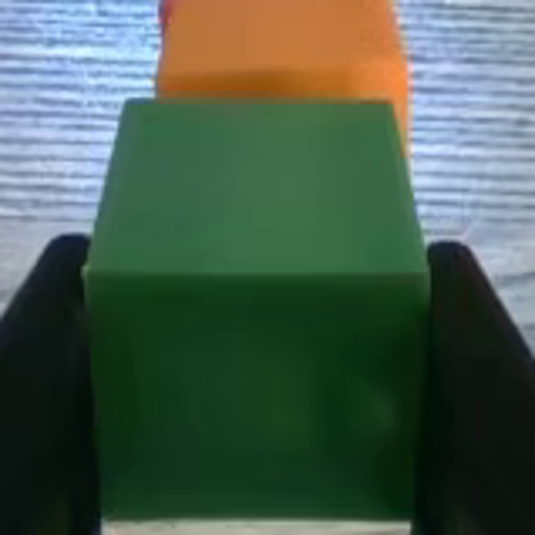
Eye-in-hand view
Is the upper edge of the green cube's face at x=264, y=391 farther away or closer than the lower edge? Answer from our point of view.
Closer.
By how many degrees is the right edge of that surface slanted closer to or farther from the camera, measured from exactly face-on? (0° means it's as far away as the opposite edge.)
0°.
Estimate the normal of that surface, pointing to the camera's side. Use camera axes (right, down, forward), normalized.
x=0.00, y=0.47, z=-0.89
